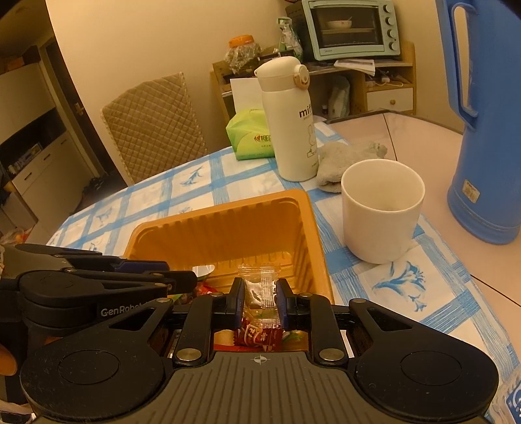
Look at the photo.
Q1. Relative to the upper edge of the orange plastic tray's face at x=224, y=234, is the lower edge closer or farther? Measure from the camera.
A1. farther

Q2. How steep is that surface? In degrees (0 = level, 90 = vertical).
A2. 75°

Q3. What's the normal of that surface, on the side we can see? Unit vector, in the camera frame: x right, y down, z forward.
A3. [-0.04, 0.43, -0.90]

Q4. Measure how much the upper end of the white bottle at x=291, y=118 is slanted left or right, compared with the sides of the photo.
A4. left by 9°

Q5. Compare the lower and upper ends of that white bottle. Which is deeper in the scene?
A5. lower

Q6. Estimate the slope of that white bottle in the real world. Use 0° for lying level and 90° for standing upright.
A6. 88°

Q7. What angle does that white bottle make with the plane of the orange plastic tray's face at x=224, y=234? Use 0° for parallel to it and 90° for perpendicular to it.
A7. 15°

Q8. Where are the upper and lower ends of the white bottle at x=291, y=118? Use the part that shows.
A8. x=279, y=57 and x=300, y=181

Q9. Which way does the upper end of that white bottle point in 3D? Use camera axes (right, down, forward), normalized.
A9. [-0.20, -0.74, -0.64]

